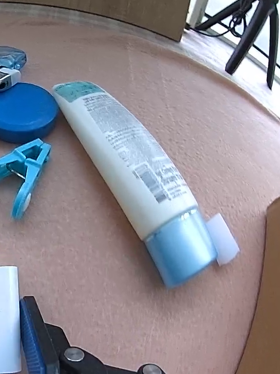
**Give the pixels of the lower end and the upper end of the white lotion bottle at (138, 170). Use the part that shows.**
(194, 276) and (64, 77)

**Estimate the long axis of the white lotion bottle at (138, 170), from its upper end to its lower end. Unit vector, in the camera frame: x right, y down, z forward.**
(0.52, 0.81, -0.29)

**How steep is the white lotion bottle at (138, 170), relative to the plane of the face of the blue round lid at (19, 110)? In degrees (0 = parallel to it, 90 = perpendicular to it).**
4 degrees

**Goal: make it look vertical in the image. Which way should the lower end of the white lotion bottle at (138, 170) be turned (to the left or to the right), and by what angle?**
turn it left by 33 degrees

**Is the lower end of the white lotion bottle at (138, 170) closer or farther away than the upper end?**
closer

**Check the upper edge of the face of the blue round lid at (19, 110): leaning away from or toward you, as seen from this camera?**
away

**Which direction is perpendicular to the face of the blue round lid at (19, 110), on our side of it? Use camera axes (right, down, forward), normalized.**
(0.41, -0.47, -0.78)

